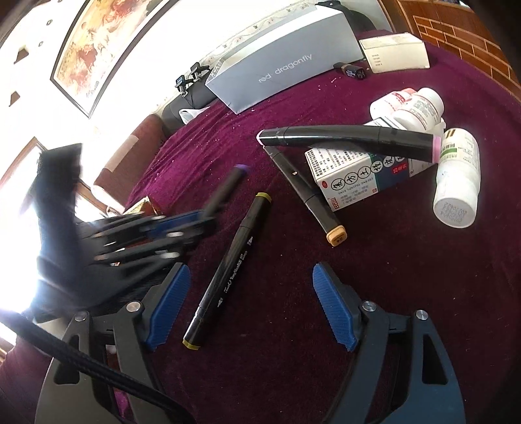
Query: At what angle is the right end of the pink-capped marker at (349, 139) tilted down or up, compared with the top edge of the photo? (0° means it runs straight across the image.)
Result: Down by 4°.
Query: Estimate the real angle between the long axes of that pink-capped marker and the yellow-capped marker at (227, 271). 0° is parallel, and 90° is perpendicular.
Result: 78°.
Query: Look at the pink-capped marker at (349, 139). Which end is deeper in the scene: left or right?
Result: The left end.
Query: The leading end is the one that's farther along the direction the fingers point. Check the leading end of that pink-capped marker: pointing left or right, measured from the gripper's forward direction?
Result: Left.
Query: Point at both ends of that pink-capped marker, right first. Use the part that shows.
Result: (439, 152) and (256, 138)
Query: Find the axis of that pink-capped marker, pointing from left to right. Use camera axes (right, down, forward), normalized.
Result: x=0.64, y=0.25, z=-0.73
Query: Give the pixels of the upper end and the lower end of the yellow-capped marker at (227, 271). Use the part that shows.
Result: (266, 193) and (187, 348)
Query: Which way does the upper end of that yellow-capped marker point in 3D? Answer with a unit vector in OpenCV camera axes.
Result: x=0.42, y=-0.83, z=0.36
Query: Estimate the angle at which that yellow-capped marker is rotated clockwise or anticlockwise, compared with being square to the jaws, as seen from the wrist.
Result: Clockwise by 31°.
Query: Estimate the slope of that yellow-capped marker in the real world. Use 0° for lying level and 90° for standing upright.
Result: 1°.
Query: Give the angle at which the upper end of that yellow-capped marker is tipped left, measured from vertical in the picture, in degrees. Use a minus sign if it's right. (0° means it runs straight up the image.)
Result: -27
